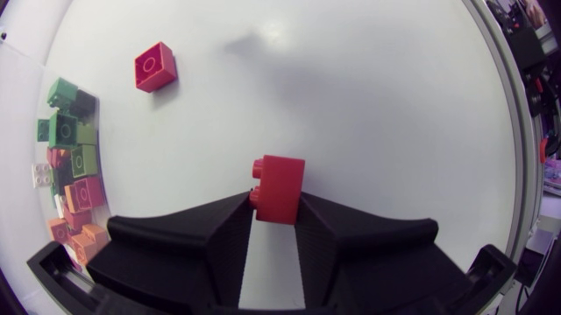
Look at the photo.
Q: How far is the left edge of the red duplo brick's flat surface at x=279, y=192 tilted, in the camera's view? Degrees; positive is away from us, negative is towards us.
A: -2
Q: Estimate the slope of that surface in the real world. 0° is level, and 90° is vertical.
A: 7°
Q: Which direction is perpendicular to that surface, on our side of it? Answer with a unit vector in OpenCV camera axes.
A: x=0.05, y=0.06, z=-1.00
